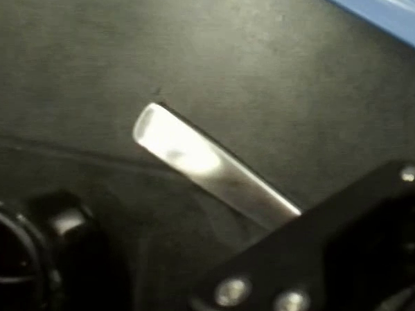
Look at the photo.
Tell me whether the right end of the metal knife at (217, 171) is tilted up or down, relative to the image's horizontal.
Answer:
down
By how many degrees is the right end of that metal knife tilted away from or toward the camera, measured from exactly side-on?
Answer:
toward the camera by 19°
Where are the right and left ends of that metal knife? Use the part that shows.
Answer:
(292, 225) and (138, 114)
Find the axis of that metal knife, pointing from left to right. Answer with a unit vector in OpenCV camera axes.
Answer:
x=0.74, y=0.57, z=-0.34
